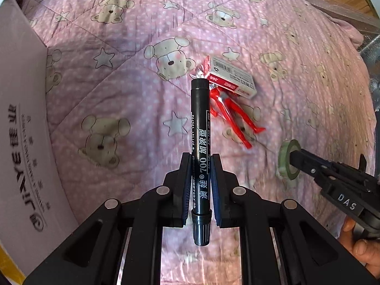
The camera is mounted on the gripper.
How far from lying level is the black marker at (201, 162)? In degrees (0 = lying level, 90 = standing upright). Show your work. Ends: lower (203, 245); upper (199, 78)
Axis, upper to lower (right, down, forward): x=0.02, y=1.00, z=0.03
Up: x=0.26, y=-0.01, z=-0.97
Result: 2°
